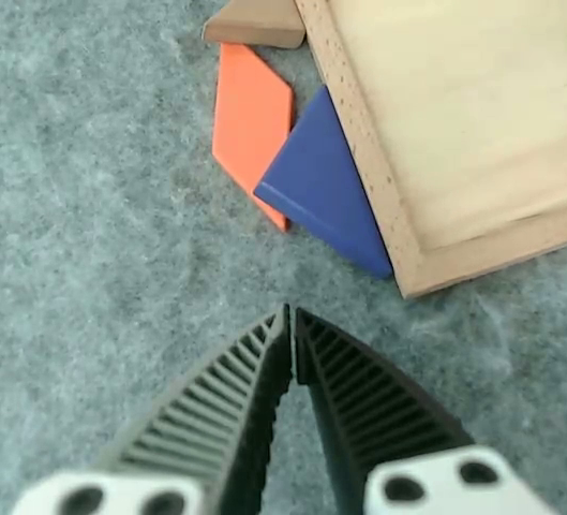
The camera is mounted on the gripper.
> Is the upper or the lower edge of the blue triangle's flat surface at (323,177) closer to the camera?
Lower.
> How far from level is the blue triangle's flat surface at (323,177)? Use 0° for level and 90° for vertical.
2 degrees.
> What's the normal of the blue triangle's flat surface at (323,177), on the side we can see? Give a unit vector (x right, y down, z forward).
x=-0.09, y=-0.19, z=-0.98
